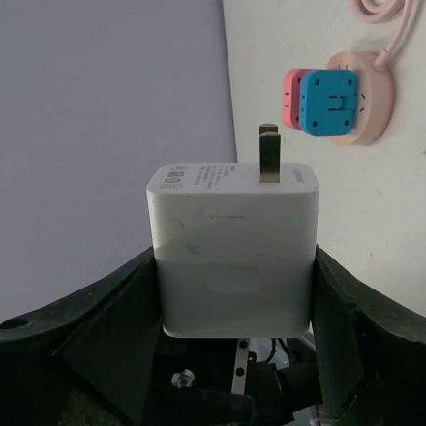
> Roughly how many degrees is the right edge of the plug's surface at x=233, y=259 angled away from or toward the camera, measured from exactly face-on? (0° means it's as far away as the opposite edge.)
3 degrees toward
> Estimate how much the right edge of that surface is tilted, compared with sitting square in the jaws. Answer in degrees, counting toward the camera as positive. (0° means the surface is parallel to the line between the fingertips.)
0
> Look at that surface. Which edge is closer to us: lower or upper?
upper
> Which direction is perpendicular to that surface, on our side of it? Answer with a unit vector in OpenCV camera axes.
(-0.10, 0.40, -0.91)
